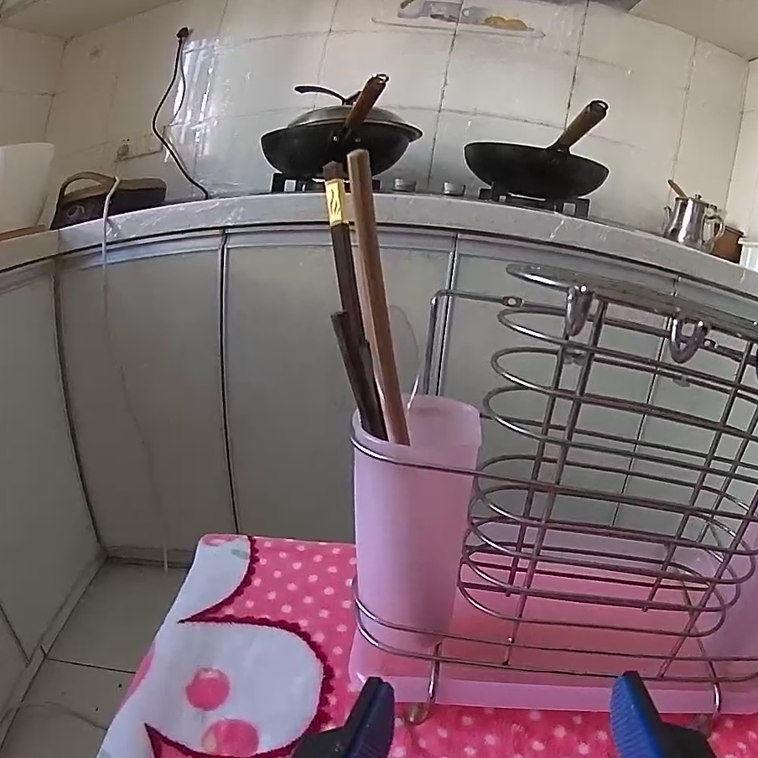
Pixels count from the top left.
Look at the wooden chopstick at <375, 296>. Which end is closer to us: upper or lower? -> upper
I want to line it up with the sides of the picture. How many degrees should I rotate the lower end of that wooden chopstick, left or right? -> turn it 8 deg left
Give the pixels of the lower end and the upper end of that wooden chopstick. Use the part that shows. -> <399, 446> and <357, 148>
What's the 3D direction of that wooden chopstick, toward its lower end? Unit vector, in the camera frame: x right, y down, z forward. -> [0.16, 0.89, 0.43]
